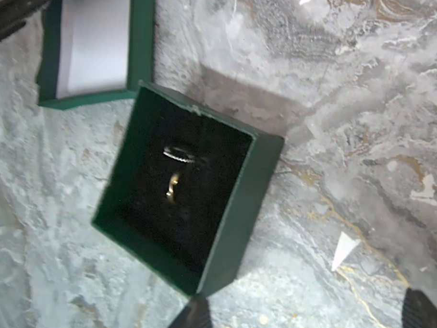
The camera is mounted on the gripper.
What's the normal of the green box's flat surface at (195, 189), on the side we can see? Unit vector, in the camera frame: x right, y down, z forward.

x=-0.59, y=-0.01, z=-0.81

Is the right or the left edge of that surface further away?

the left edge

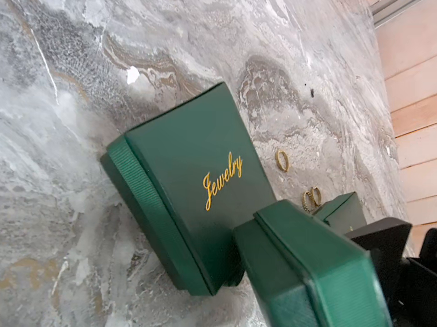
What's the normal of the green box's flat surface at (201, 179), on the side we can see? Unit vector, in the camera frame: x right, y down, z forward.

x=0.71, y=-0.29, z=-0.64

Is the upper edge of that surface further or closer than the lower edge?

further

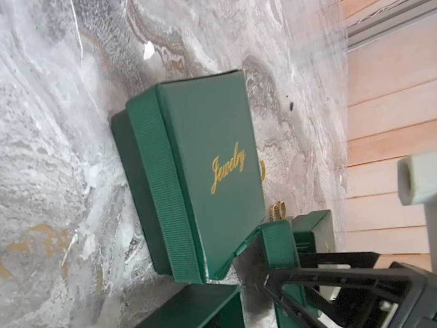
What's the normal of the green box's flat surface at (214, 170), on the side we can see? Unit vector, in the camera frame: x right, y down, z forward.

x=0.87, y=-0.17, z=-0.45

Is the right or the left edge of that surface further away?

the right edge

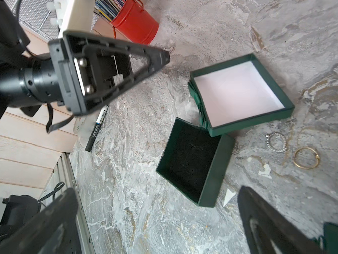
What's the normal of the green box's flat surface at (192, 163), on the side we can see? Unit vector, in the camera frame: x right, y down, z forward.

x=-0.65, y=-0.35, z=-0.68

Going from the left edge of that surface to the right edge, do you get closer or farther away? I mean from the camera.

closer

